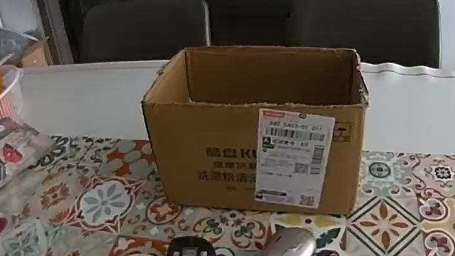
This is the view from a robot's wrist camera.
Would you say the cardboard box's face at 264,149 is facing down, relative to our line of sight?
yes
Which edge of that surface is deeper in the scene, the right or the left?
left
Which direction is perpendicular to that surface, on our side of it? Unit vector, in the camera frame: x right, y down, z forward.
(-0.24, 0.56, -0.79)
